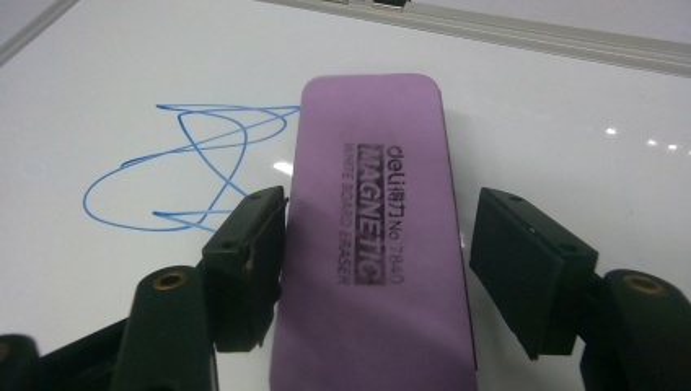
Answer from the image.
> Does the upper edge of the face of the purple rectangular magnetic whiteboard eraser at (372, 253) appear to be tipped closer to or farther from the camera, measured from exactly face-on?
Farther
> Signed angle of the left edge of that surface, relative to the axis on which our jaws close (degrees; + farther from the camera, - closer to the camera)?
6
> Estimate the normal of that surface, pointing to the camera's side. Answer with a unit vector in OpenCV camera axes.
[-0.09, -0.40, -0.91]
